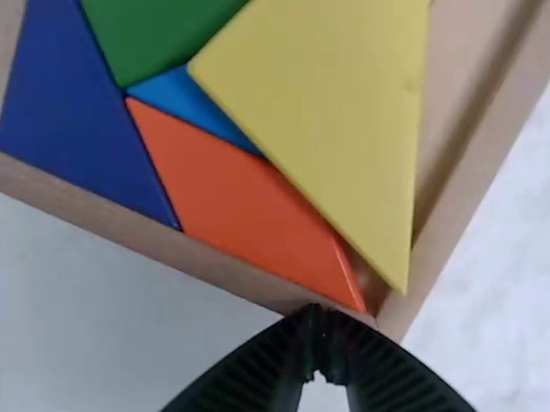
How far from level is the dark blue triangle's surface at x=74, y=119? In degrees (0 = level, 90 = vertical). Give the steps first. Normal (right, down, forward): (-0.21, 0.19, -0.96)
Up: (-0.17, 0.17, -0.97)
Result: 3 deg.
